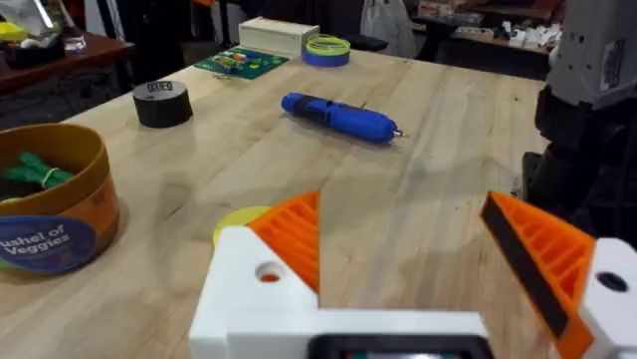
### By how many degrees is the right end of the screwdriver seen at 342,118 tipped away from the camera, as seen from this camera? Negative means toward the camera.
-26

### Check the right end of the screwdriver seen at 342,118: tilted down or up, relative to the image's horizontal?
Down.

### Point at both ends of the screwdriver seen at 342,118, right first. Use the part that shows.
402,137 and 282,99

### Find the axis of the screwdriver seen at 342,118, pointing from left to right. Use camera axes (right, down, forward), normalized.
[0.83, 0.34, -0.43]

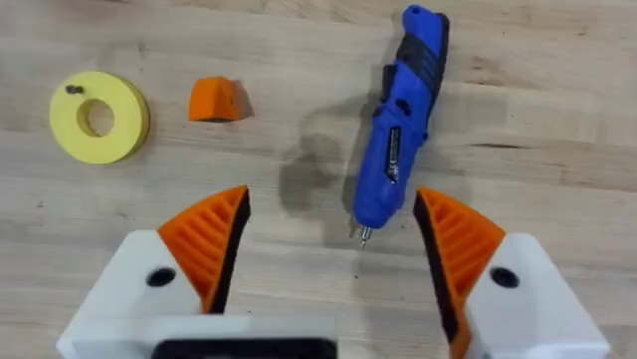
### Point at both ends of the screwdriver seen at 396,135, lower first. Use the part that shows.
362,249 and 434,8

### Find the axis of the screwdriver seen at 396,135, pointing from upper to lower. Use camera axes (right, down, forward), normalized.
[-0.27, 0.96, 0.09]

